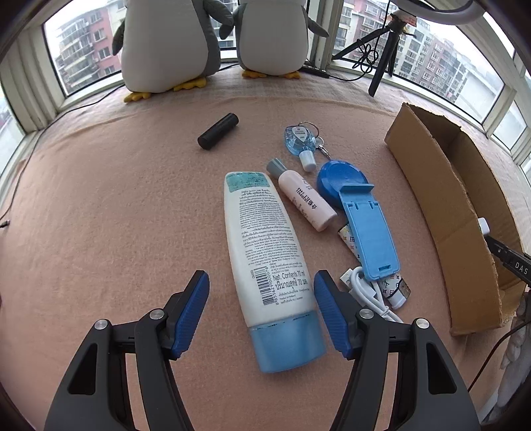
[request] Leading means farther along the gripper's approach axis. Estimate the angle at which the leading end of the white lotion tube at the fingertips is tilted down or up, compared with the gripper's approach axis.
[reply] 46° up
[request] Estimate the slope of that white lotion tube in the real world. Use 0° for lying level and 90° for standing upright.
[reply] 2°
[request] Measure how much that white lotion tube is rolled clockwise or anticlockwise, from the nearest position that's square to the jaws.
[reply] 19° anticlockwise
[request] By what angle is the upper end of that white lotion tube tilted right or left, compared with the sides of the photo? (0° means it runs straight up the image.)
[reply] 15° left
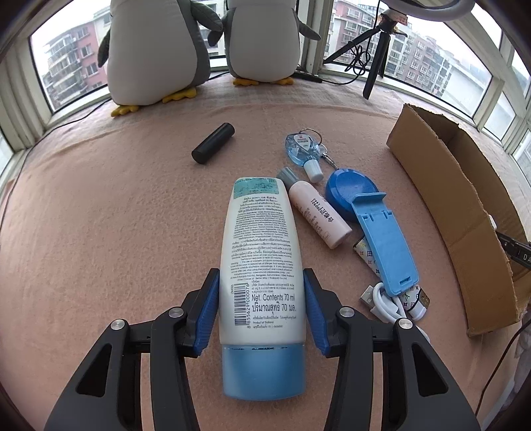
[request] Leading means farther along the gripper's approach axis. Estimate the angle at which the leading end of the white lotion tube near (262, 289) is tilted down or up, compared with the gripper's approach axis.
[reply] 42° up
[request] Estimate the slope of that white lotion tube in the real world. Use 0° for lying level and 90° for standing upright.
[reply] 1°
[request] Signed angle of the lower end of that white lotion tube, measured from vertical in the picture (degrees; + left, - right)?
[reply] -1
